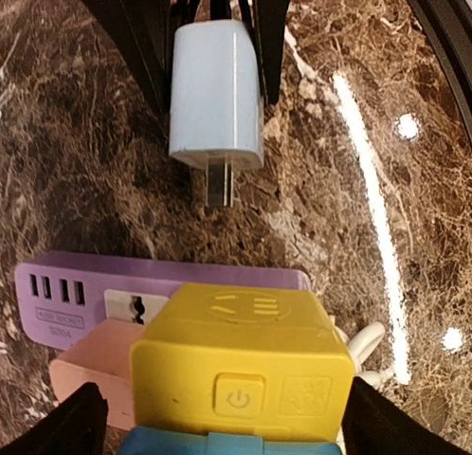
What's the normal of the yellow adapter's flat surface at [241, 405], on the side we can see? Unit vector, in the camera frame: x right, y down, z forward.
(-0.05, 0.03, -1.00)
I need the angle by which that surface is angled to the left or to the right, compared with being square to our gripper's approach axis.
Left by 6°.
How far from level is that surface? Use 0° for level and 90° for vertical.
7°.
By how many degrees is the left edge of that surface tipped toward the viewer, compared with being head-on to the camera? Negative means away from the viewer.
-3
